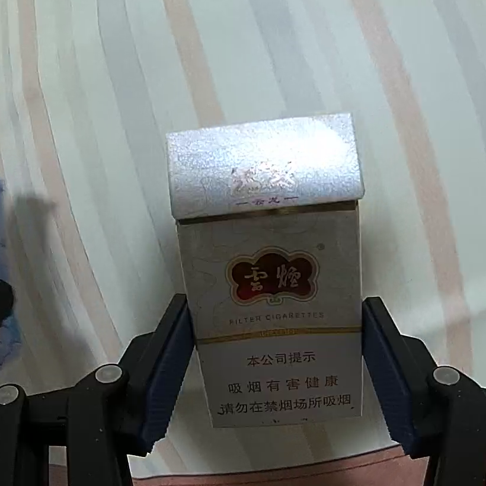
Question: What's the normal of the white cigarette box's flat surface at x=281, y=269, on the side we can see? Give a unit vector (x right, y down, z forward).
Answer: [-0.10, 0.23, -0.97]

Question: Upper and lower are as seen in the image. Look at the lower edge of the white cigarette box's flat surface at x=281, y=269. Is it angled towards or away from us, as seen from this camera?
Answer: away from us

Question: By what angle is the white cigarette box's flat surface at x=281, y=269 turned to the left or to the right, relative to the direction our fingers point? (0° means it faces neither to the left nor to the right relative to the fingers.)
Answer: 1 degree to the left

